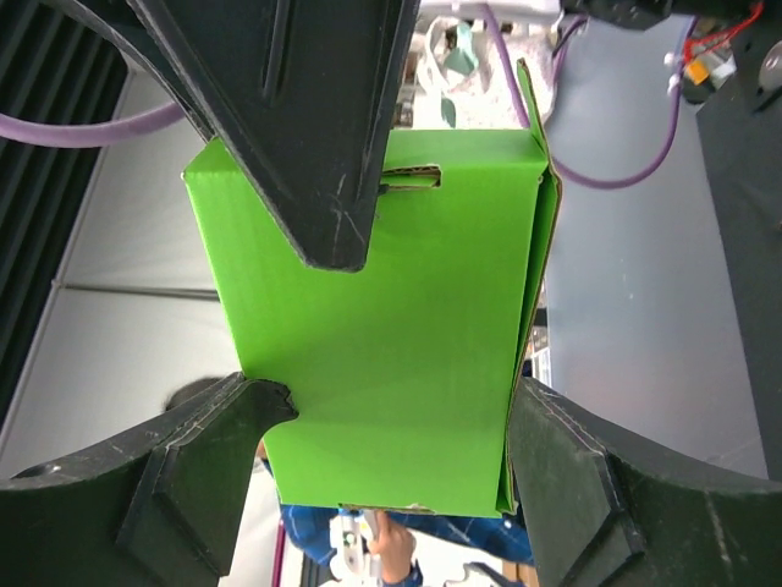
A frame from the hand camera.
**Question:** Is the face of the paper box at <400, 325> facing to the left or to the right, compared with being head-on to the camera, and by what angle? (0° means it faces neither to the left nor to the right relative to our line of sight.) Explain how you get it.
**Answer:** Normal (right, down, forward): [-0.11, 0.61, -0.78]
Result: left by 7°

